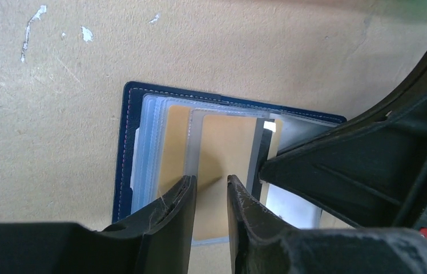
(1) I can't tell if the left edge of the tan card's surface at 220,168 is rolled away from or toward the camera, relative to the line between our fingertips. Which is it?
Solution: toward
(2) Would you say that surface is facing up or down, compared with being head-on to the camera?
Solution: down
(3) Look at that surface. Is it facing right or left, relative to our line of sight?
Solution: right
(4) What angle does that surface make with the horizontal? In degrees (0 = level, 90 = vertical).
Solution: 0 degrees
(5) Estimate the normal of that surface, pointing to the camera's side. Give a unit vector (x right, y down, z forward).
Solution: (0.26, 0.23, -0.94)
